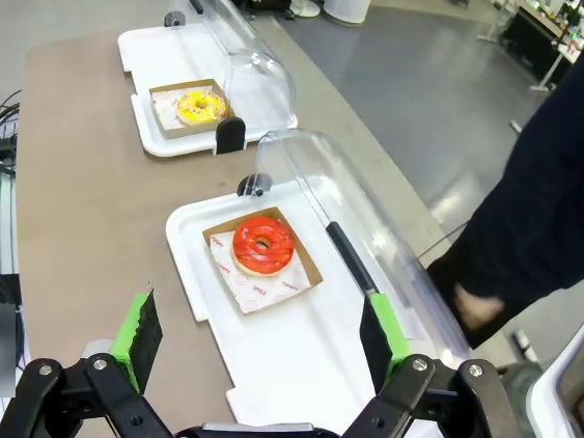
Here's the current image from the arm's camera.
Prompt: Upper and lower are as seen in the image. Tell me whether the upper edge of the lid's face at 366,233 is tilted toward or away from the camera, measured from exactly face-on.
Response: away

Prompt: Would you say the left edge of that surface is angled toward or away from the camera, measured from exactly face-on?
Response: toward

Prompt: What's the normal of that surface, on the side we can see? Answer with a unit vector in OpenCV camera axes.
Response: [0.35, -0.58, -0.73]

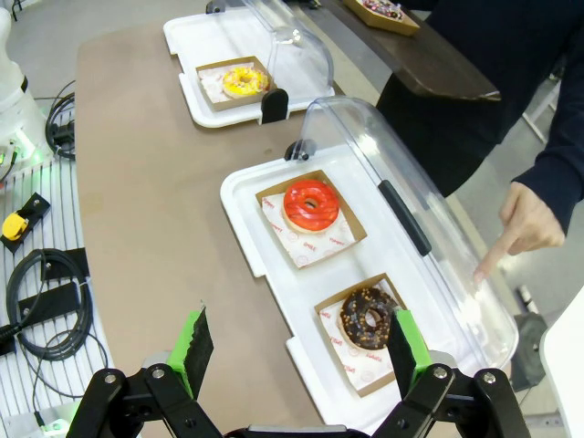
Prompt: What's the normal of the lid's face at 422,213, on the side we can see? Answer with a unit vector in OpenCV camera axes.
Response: [0.28, -0.52, -0.81]

